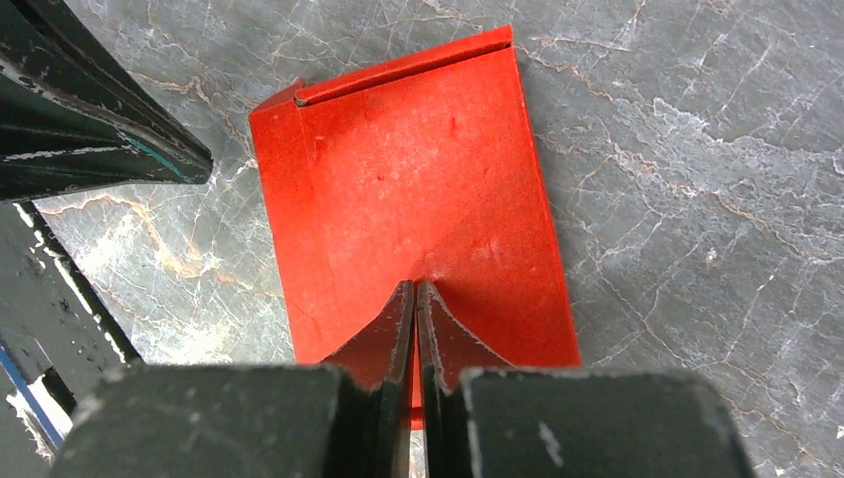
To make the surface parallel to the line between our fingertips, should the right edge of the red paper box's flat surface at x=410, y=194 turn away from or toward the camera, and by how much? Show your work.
Normal (right, down, forward): x=-0.21, y=0.06, z=-0.98
Line between the fingertips: x=1.00, y=0.00, z=0.00
Result: turn it away from the camera by 12 degrees
